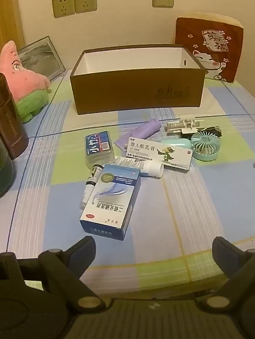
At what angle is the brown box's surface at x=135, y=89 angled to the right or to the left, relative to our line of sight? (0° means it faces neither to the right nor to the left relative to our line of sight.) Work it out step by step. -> Normal (right, down, forward): [0.04, 0.75, -0.66]
Result: To the right by 4°.
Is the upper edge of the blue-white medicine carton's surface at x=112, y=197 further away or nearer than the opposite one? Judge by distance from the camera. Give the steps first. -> Normal (right, down, forward): [-0.07, -0.70, -0.71]
Result: Further away.
